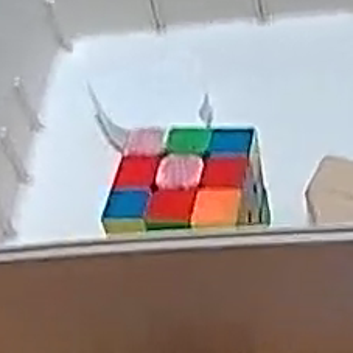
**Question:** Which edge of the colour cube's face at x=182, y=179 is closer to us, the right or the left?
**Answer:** The right edge.

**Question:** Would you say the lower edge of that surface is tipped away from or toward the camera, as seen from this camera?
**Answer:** Toward the camera.

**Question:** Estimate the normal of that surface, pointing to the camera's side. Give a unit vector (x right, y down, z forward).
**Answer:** x=-0.18, y=-0.70, z=-0.69

